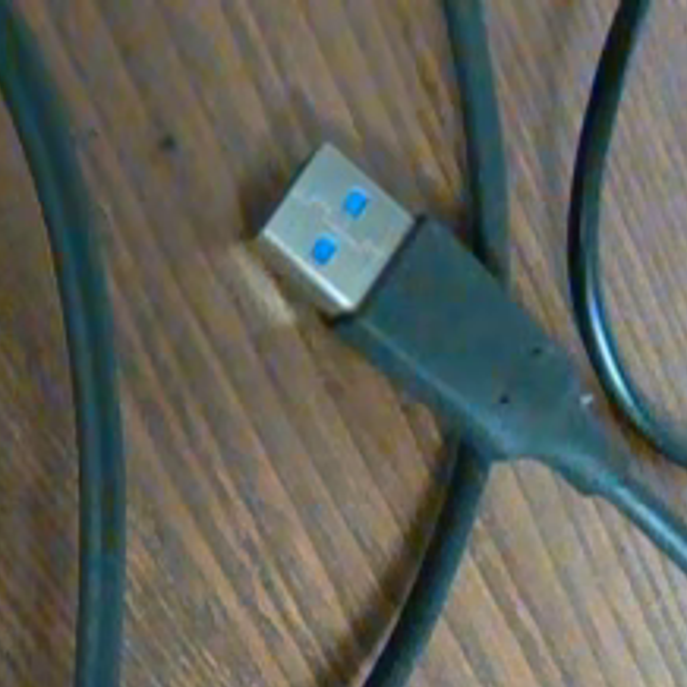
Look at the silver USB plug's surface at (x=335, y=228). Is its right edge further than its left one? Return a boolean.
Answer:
true
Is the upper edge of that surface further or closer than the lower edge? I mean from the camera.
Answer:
further
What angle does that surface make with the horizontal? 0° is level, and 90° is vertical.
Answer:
13°
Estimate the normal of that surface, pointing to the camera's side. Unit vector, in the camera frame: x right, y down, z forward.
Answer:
[0.45, -0.22, -0.87]
